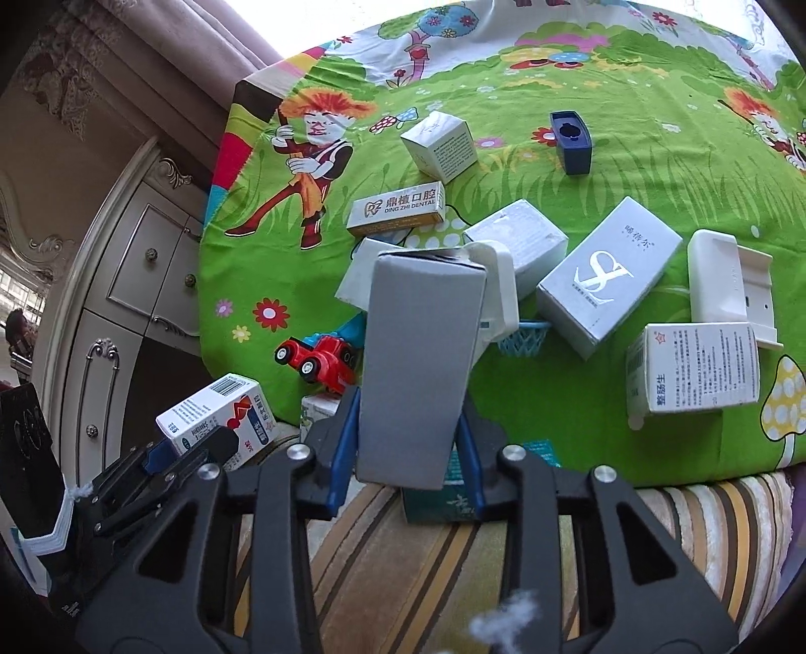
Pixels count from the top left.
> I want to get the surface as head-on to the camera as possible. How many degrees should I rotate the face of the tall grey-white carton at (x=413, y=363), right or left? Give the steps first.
Normal (right, down, forward): x=-0.10, y=0.14, z=-0.99
Result: turn it 4° right
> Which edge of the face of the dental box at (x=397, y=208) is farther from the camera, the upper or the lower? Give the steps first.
Normal (right, down, forward): x=-0.42, y=-0.30, z=-0.85
Result: the upper edge
